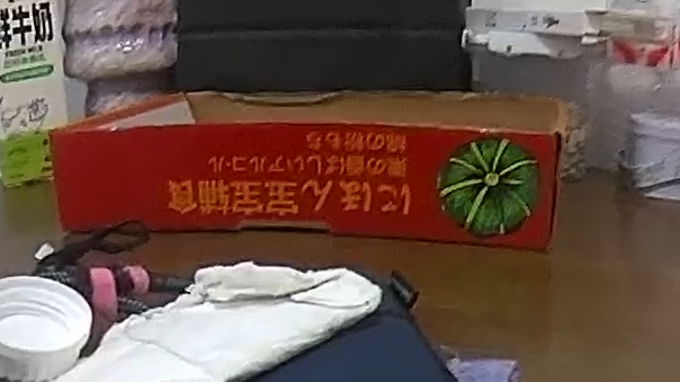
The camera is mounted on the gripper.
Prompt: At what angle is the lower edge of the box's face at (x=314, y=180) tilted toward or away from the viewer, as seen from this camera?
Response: 14° away

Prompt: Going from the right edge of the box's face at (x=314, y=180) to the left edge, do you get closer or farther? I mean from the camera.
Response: farther

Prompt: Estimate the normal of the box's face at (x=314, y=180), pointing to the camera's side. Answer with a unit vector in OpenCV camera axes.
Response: [-0.24, 0.25, -0.94]

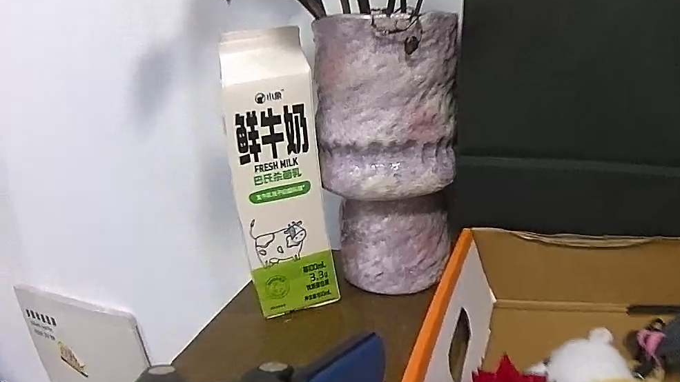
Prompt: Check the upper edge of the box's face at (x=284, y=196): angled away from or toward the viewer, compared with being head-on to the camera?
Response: toward

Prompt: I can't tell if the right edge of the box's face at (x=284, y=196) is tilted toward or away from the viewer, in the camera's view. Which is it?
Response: away

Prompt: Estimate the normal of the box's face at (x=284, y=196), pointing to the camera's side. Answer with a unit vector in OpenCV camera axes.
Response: [0.25, 0.24, -0.94]

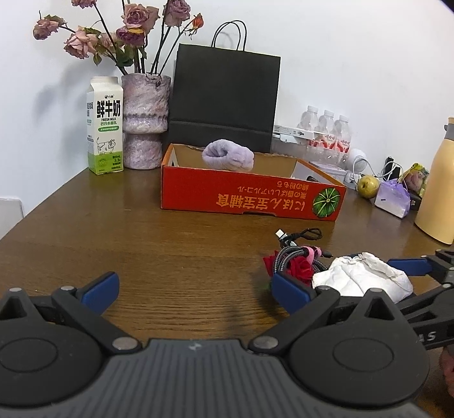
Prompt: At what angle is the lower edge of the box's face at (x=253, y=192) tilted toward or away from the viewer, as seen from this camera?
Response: 24° away

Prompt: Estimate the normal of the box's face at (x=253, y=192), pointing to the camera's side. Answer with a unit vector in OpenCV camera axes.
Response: [0.15, 0.45, -0.88]

